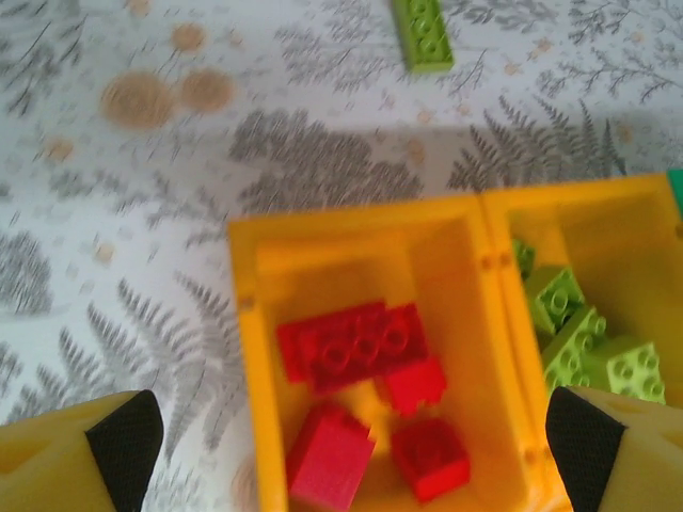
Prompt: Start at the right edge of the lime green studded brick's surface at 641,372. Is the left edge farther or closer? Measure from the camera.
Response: closer

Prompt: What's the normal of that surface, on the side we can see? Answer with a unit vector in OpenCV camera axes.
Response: x=0.18, y=0.00, z=-0.98

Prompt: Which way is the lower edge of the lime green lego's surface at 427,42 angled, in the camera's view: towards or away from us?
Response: towards

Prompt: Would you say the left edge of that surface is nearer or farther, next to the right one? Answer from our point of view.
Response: nearer

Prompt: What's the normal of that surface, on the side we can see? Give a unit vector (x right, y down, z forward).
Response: x=0.18, y=-0.21, z=-0.96

